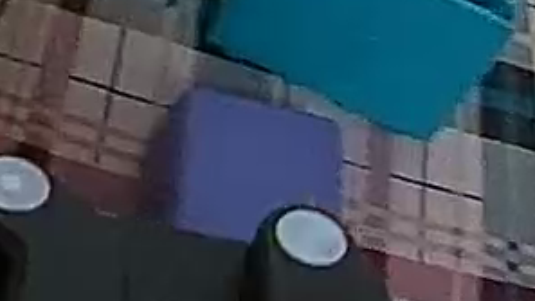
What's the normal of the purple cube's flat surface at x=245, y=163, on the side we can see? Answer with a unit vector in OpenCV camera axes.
(0.43, -0.53, -0.73)
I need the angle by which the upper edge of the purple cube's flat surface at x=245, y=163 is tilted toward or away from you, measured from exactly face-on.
35 degrees away
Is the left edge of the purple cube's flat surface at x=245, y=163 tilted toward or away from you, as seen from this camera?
toward
